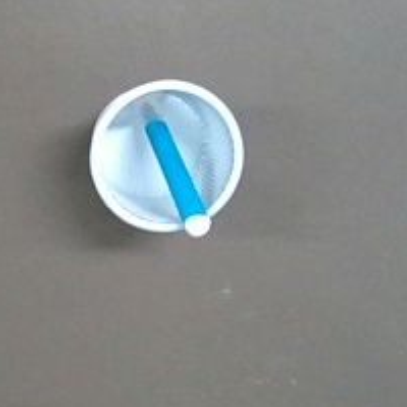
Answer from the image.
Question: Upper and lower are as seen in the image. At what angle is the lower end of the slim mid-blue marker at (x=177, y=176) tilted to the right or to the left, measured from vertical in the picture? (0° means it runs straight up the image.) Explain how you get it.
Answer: Ends: lower (x=203, y=234); upper (x=151, y=118)
Result: right by 24 degrees

